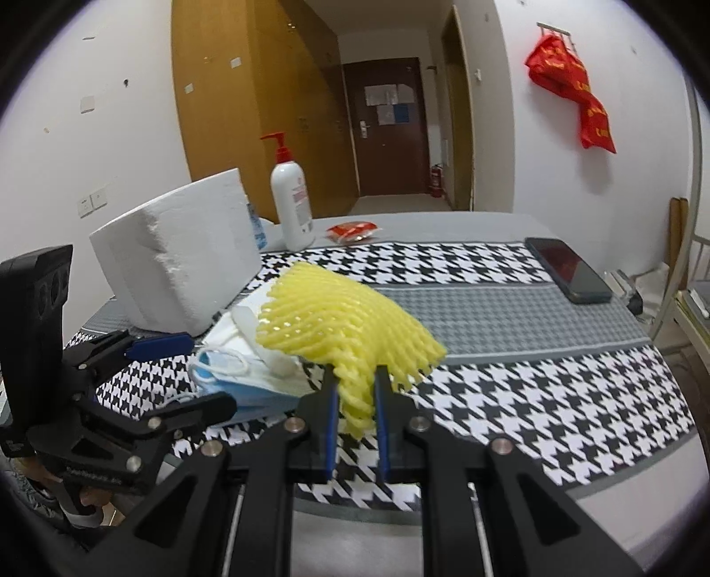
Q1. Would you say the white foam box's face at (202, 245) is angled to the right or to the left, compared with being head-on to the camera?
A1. to the right

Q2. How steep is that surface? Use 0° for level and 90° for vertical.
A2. 90°

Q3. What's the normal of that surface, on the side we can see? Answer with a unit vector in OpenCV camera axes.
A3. (0.97, 0.00, -0.24)

